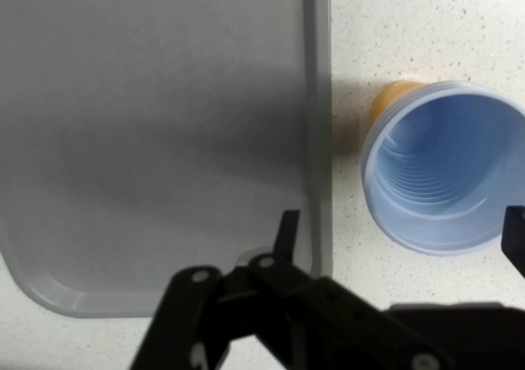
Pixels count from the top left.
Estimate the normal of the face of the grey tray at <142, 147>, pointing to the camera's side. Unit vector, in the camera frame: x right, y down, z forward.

x=-0.16, y=0.40, z=-0.90

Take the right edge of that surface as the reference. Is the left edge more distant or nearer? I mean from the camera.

more distant

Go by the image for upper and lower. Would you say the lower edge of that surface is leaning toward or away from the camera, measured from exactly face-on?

away from the camera

